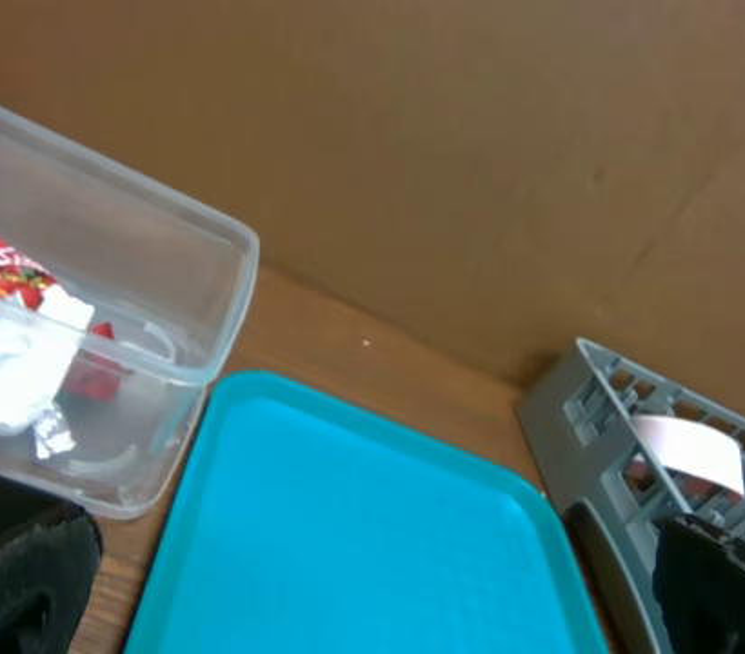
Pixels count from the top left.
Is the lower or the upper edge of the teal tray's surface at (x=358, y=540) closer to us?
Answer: The lower edge.
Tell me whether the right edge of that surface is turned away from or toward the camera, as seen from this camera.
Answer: Away from the camera.
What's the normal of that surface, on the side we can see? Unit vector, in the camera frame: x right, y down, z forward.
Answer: x=0.48, y=-0.75, z=-0.45
